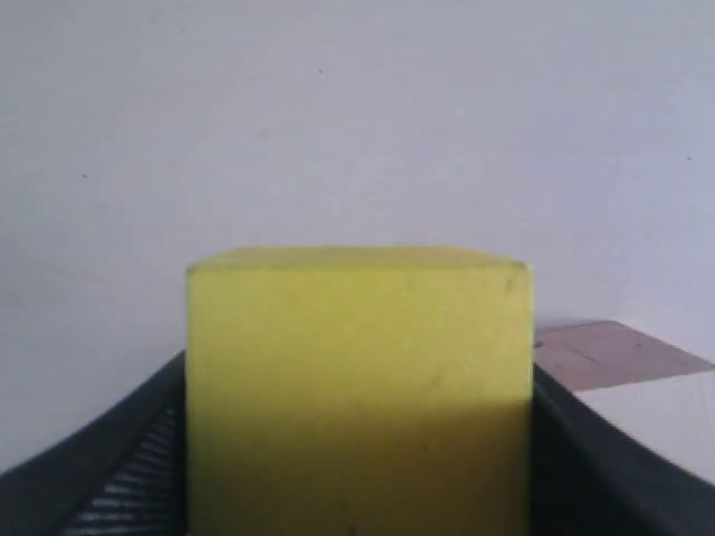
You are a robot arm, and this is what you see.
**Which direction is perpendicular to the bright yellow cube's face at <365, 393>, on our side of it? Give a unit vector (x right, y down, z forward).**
x=0.06, y=0.08, z=-1.00

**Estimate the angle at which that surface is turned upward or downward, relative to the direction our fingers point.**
19 deg upward

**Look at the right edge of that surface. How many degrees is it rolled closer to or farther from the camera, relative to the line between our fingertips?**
3 deg farther from the camera

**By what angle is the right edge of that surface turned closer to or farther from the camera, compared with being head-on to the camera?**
4 deg farther from the camera

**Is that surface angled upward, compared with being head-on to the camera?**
no

